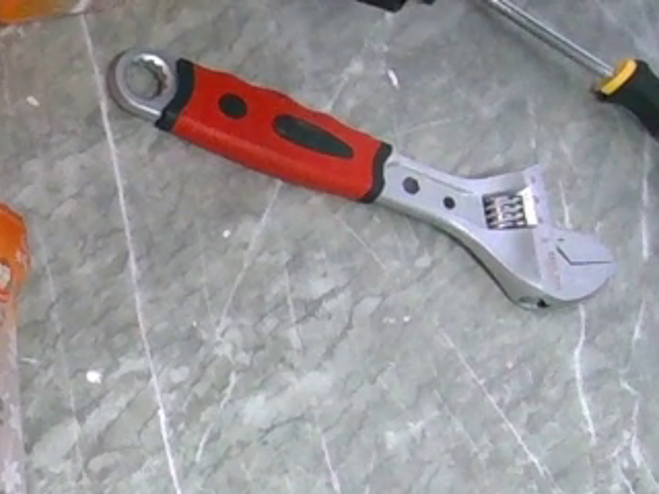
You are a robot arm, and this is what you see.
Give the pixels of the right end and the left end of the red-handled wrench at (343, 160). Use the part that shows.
(617, 266) and (109, 70)
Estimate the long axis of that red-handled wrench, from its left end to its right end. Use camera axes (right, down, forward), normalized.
x=0.81, y=0.38, z=0.45
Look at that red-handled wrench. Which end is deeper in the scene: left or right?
The right end.
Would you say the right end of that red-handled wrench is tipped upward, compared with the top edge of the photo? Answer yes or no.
No.
